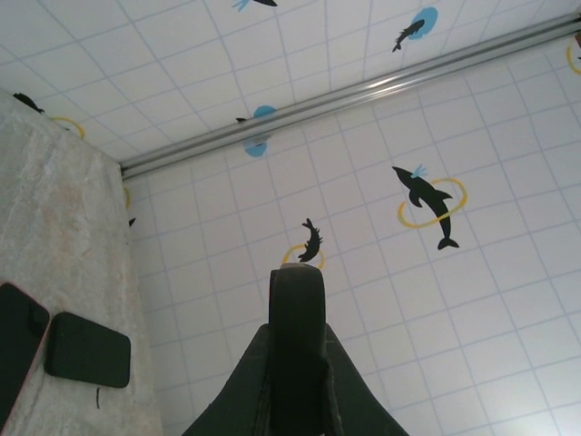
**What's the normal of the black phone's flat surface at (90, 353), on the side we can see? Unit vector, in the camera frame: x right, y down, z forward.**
(0.96, -0.25, -0.07)

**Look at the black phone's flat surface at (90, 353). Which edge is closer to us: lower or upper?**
the lower edge

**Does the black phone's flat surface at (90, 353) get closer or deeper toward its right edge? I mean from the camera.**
deeper

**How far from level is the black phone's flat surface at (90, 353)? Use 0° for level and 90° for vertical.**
2 degrees

